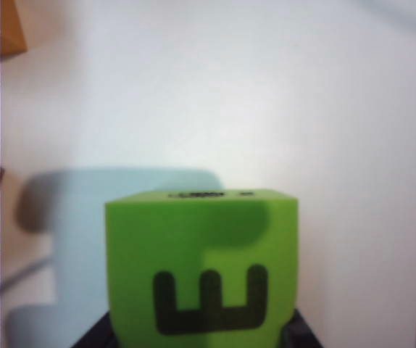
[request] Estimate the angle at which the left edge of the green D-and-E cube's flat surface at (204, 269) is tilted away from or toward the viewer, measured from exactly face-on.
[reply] Away by 2 degrees.
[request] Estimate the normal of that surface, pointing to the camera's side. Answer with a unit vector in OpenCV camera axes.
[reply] x=-0.02, y=0.02, z=-1.00
